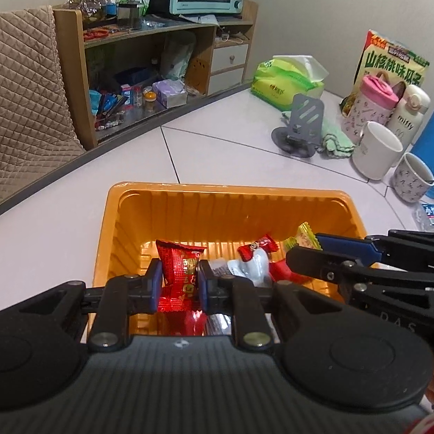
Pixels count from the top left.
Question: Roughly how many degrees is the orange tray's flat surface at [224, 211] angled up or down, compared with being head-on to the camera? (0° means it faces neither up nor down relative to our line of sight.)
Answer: Down by 40°.

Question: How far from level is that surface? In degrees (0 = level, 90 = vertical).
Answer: 76°.

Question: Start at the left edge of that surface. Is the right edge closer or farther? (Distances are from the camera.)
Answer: Farther.

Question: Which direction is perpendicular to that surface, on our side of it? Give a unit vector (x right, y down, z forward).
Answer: x=0.14, y=0.64, z=-0.75

